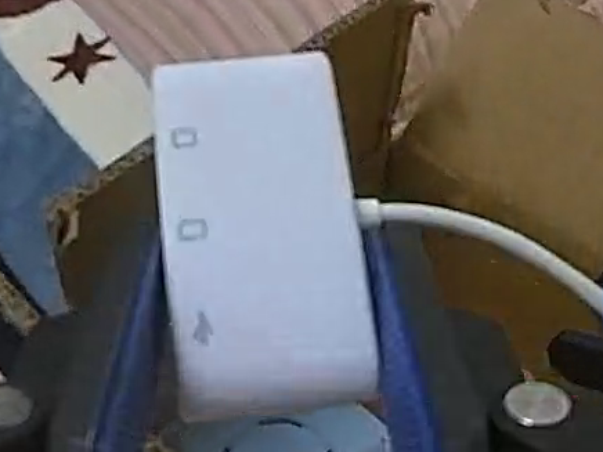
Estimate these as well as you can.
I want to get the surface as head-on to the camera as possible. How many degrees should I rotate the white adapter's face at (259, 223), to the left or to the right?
0 degrees
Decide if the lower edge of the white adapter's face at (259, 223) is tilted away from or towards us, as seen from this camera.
towards
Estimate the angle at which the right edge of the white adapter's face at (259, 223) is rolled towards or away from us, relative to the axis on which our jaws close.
0 degrees
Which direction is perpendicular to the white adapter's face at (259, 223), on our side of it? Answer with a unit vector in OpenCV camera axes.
(0.05, -0.32, -0.95)
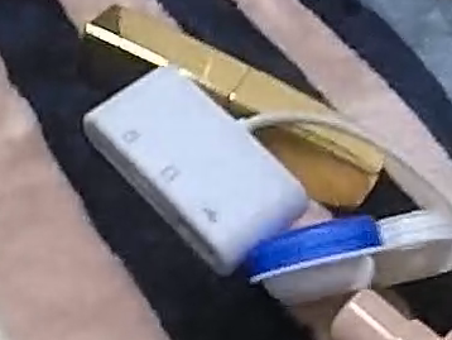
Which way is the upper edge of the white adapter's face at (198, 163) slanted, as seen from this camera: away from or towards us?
away
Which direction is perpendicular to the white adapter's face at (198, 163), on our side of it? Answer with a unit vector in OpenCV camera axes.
(0.09, -0.50, -0.86)
